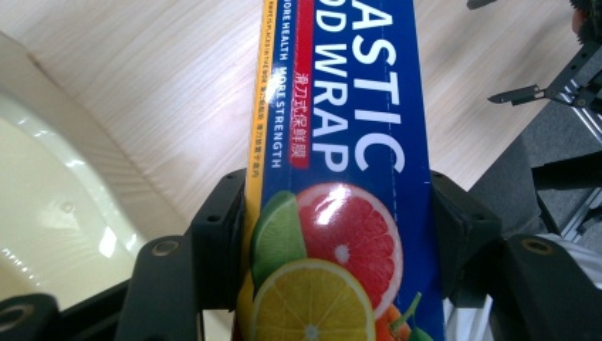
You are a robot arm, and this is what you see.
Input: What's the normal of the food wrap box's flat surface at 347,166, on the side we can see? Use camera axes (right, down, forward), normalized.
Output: (0.10, -0.33, -0.94)
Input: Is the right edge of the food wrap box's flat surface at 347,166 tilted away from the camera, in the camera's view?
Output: yes
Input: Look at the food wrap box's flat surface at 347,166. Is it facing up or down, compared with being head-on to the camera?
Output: up
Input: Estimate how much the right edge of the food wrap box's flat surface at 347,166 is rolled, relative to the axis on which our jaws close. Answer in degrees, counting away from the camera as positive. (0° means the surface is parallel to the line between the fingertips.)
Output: 6
